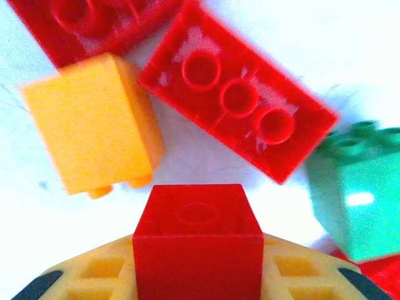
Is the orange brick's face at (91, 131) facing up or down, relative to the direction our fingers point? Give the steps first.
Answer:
Normal (right, down, forward): [-0.01, 0.25, -0.97]
Fingers: [-0.02, -0.44, 0.90]
Result: up
